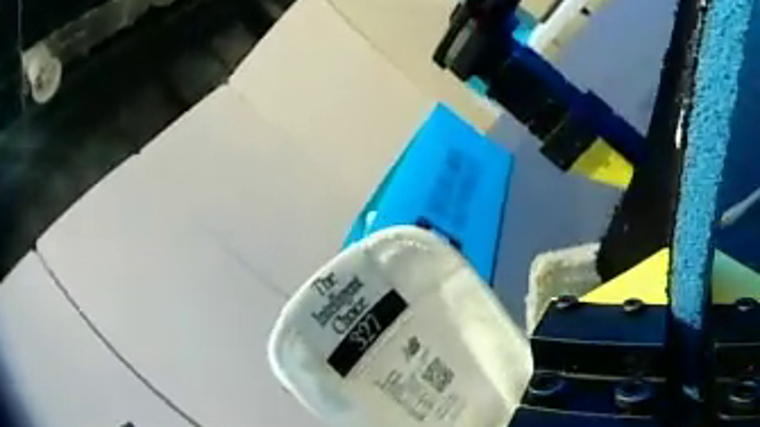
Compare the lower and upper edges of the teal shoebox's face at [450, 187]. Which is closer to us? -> The lower edge
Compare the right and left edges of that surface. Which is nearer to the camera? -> The left edge
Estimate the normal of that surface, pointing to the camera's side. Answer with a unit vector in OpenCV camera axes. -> (0.44, -0.58, -0.69)
